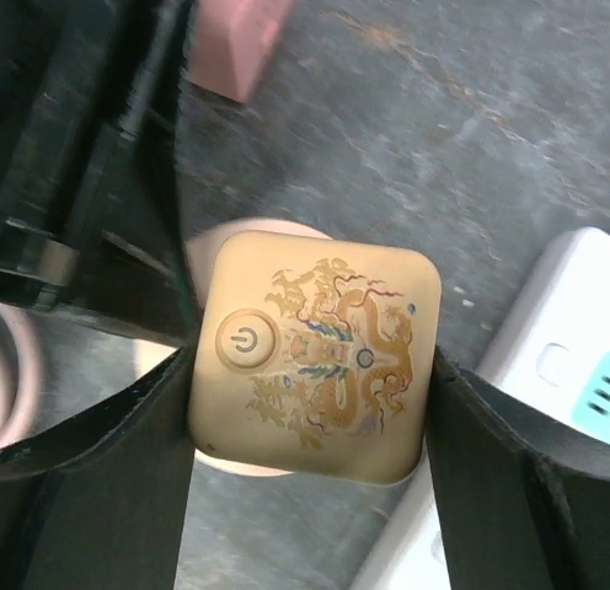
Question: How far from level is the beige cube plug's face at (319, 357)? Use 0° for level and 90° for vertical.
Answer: 5 degrees

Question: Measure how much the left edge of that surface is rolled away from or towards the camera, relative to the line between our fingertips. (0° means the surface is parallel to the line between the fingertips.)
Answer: 0 degrees

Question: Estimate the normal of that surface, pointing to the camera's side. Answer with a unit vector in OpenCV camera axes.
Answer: [-0.02, -0.04, -1.00]

